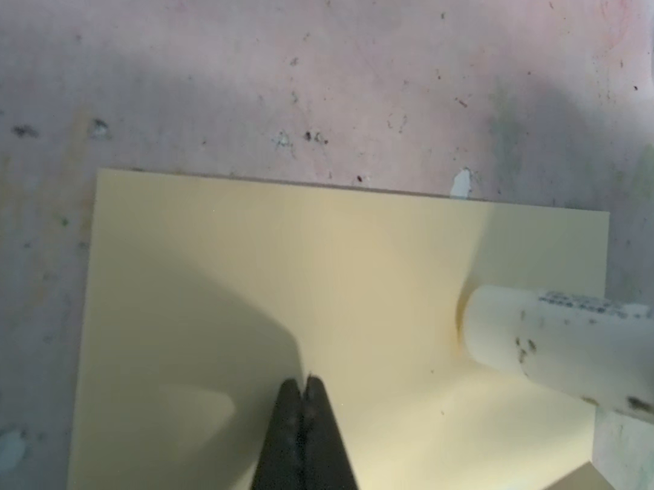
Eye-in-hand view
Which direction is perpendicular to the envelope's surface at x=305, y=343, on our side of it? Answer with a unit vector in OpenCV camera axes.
[0.59, 0.18, -0.78]
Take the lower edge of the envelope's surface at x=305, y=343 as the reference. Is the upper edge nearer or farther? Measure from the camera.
Nearer.
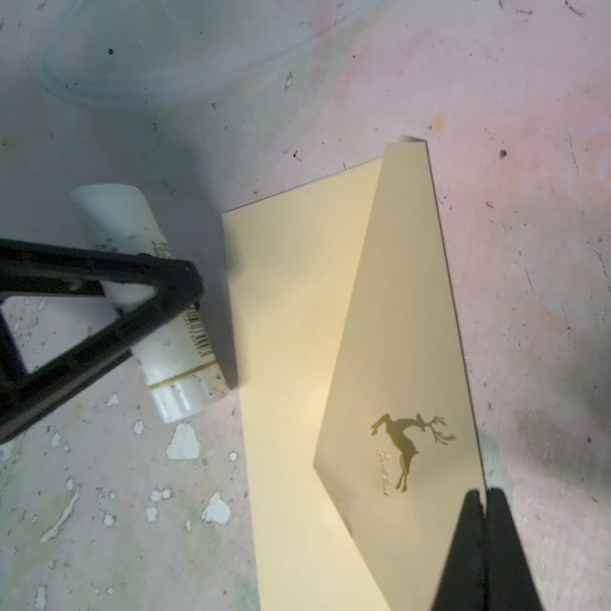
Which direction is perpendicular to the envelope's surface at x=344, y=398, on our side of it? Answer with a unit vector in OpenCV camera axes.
[-0.65, -0.07, -0.76]
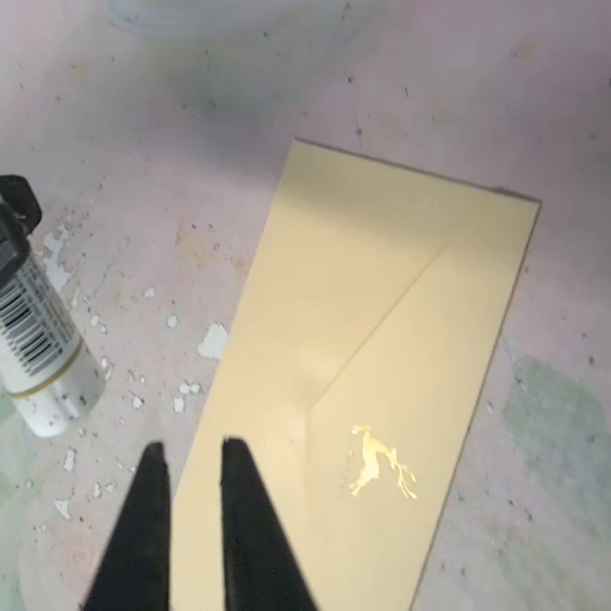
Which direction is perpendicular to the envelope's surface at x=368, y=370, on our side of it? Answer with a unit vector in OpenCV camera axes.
[-0.44, -0.05, -0.90]
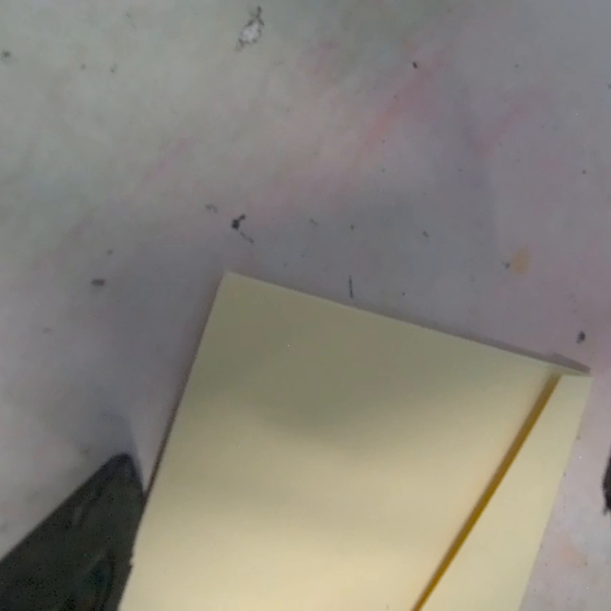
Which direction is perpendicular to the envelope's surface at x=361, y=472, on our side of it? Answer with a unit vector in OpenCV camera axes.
[0.27, 0.30, -0.92]
